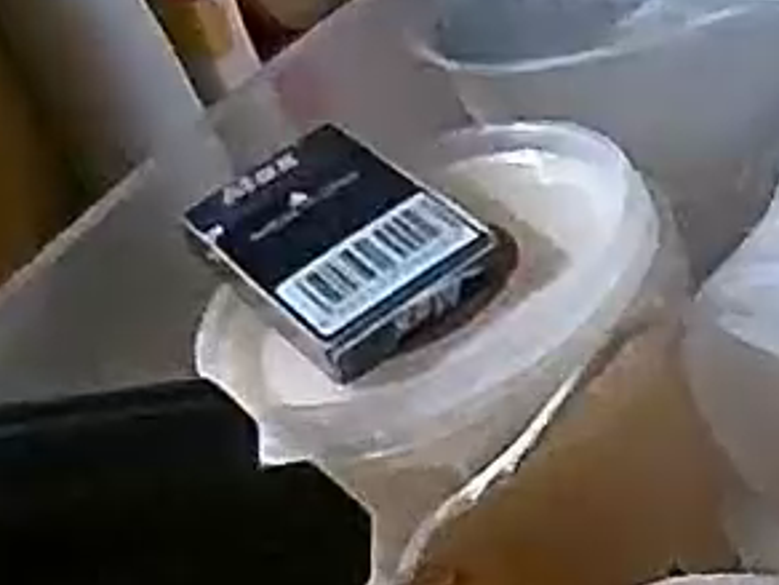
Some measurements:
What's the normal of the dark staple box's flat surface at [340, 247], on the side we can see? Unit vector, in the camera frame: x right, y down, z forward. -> (-0.31, -0.73, -0.61)
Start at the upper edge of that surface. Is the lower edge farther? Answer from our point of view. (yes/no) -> no
